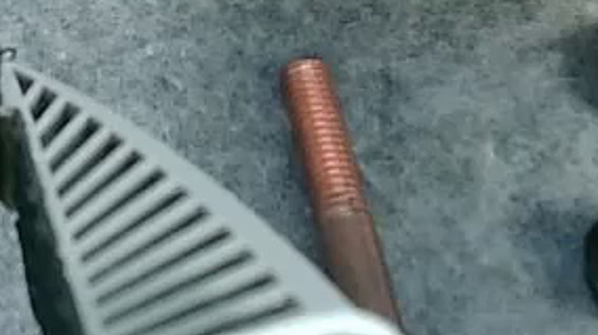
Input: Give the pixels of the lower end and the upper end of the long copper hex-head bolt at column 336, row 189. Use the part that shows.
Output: column 376, row 330 and column 299, row 60
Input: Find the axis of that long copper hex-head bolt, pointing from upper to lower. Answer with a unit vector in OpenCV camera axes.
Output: x=0.22, y=0.93, z=-0.28
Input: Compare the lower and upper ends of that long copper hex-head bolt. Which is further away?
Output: Upper.
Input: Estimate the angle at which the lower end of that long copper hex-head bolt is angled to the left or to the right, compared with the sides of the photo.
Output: 16° right.
